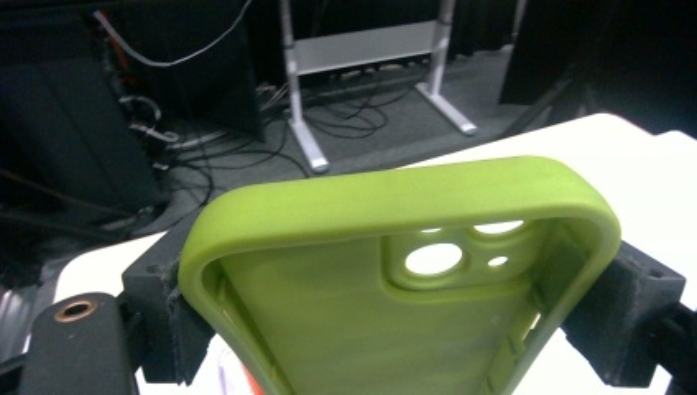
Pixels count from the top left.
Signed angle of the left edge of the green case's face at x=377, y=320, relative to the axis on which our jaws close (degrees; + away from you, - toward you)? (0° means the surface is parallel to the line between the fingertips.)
-5
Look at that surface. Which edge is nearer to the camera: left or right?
The left edge
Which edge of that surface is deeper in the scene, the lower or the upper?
The lower edge
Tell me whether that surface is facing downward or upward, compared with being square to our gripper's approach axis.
Downward
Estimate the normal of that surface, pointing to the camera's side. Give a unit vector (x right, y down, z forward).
[0.08, 0.63, -0.77]
